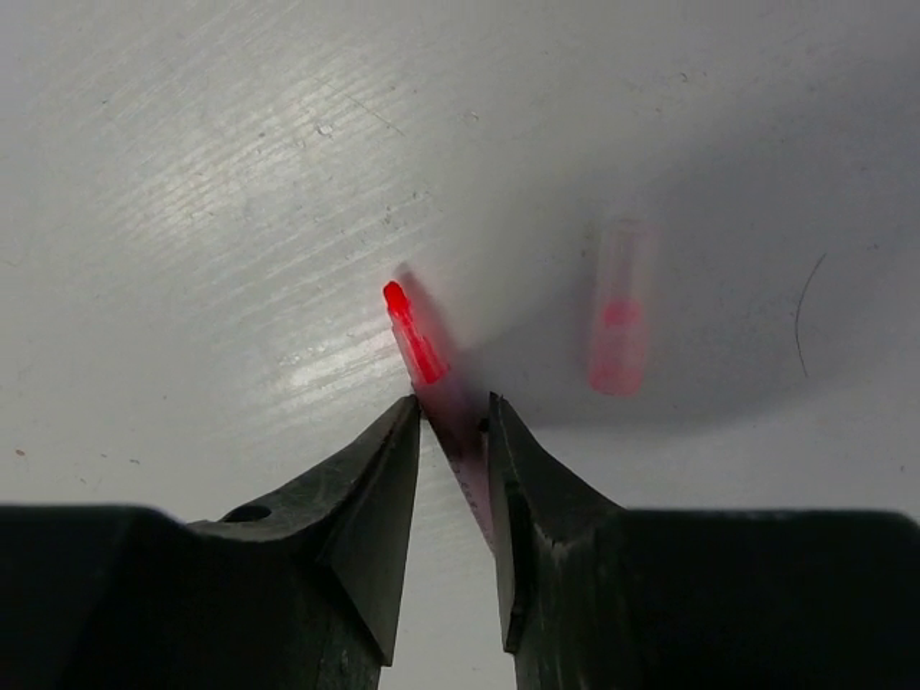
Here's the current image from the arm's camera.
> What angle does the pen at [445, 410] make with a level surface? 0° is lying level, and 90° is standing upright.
1 degree
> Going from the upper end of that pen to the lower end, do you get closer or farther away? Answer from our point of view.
farther away
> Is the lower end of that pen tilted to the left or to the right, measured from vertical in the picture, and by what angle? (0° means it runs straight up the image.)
right by 23 degrees
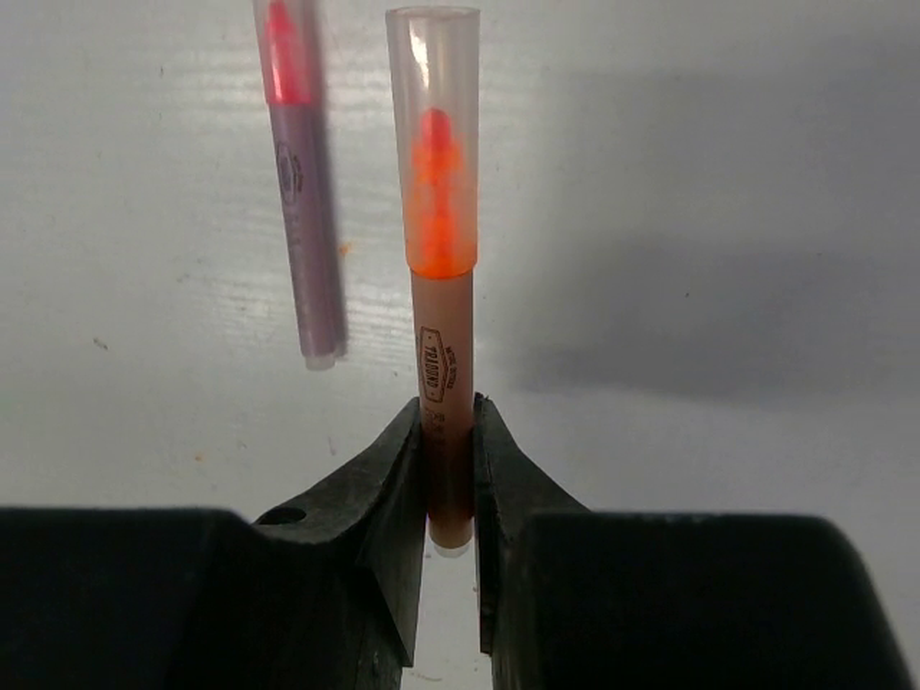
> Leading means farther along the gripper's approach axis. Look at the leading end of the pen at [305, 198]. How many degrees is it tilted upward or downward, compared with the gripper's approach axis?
up by 64 degrees
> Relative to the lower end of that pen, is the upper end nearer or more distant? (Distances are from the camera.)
nearer
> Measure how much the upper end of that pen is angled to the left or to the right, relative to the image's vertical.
left by 7 degrees
